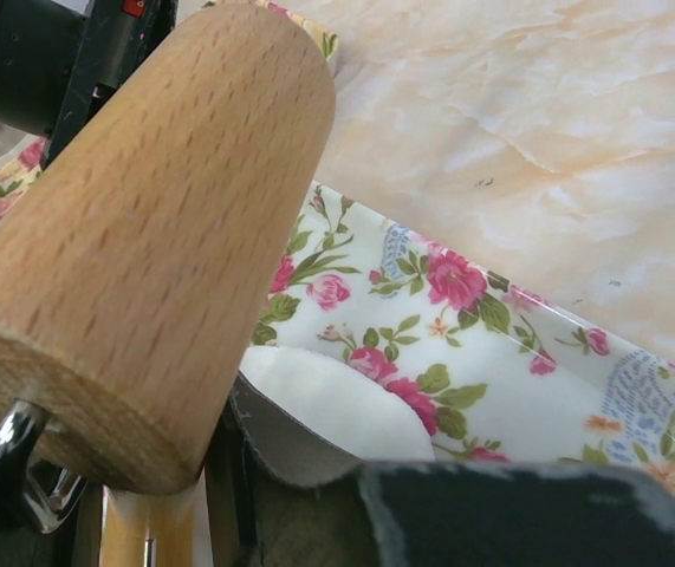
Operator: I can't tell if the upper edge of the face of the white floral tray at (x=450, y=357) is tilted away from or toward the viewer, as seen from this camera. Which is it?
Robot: Away from the viewer.
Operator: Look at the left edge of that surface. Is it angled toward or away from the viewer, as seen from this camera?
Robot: Away from the viewer.
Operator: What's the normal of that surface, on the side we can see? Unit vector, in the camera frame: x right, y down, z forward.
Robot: (-0.30, -0.58, -0.76)
